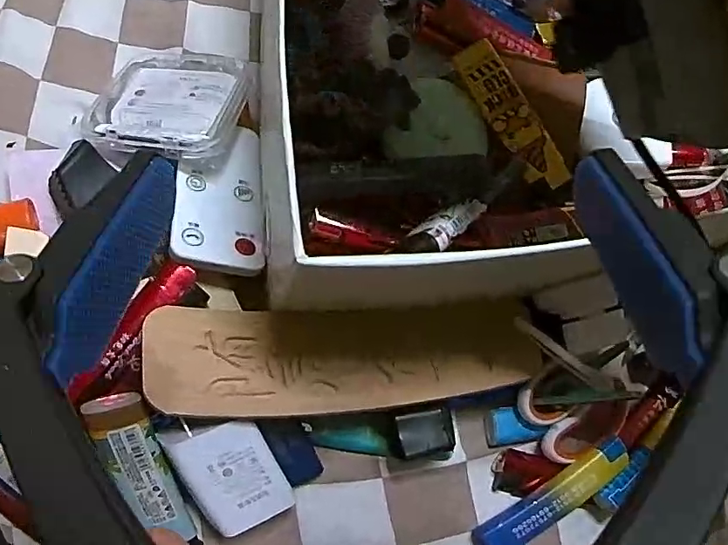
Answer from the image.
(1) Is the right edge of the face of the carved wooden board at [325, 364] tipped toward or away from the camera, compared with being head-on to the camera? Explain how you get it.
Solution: Normal (right, down, forward): [0.37, -0.20, -0.91]
Result: away from the camera
